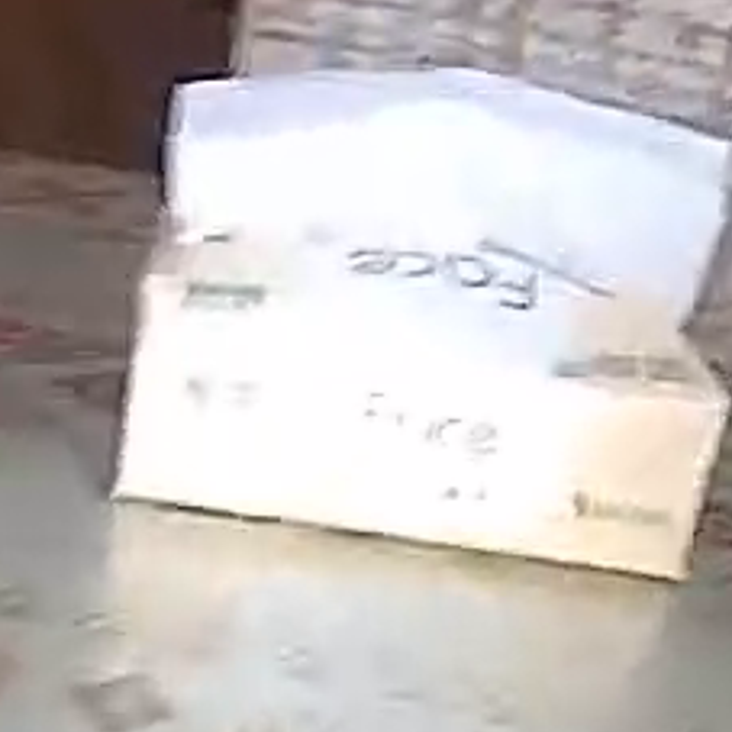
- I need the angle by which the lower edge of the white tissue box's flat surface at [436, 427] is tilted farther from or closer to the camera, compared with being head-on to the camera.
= farther by 19 degrees
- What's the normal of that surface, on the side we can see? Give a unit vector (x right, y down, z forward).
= [0.06, 0.30, -0.95]
